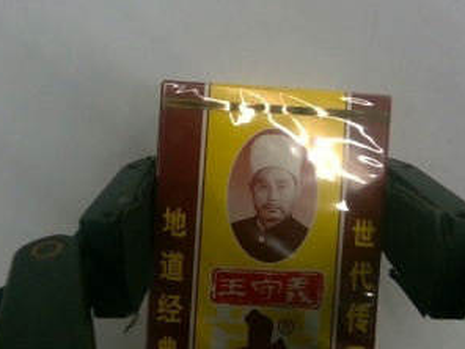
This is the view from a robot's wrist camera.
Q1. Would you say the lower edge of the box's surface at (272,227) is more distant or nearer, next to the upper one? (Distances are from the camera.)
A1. more distant

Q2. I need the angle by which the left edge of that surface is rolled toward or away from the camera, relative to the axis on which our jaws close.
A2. away from the camera by 1 degree

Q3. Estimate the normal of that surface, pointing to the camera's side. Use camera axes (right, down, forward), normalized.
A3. x=-0.02, y=0.09, z=-1.00

